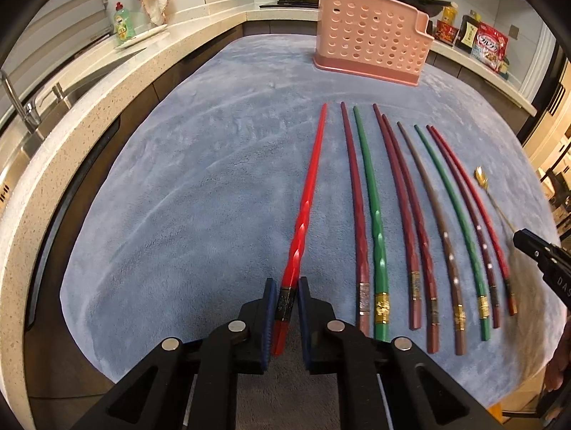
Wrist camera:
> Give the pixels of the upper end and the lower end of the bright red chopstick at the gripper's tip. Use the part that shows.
(325,103) and (273,355)
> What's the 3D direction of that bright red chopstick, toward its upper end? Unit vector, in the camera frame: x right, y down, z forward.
[0.21, -0.83, 0.51]
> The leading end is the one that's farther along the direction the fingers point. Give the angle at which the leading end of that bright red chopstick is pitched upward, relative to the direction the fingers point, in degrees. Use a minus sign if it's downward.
46
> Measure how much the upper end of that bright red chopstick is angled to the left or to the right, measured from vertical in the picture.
right by 12°
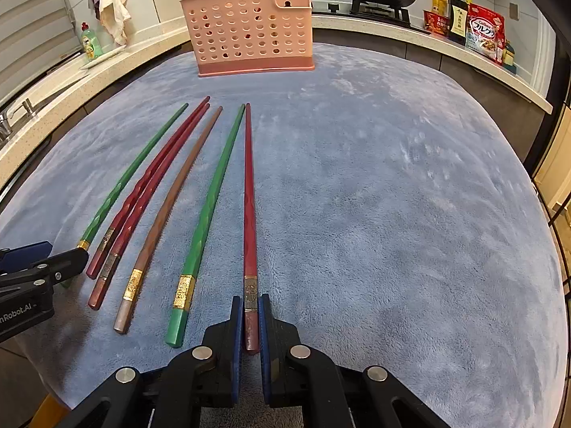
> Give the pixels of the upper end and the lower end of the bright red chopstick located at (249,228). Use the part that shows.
(248,103) and (251,353)
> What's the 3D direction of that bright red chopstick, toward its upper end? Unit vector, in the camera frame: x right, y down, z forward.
[-0.10, -0.77, 0.63]
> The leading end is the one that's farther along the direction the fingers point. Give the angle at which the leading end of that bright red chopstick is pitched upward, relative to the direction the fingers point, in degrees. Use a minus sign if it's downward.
42
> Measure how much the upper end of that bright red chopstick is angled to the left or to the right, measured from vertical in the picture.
left by 1°
